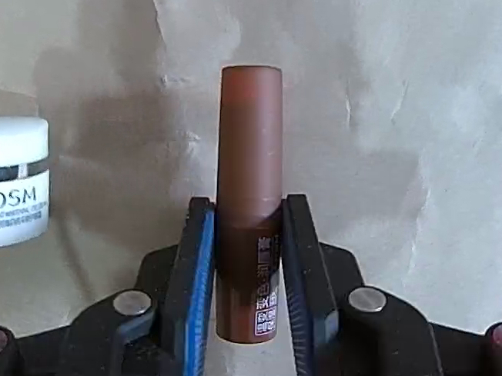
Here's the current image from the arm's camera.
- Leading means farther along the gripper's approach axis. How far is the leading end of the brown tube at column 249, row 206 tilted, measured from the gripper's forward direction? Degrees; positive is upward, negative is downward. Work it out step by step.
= Ends: upper column 250, row 66; lower column 248, row 344
Axis, lower to upper (right, down, forward): [0.01, -0.99, -0.12]
Fingers: [0.00, -0.46, 0.89]
Result: 70
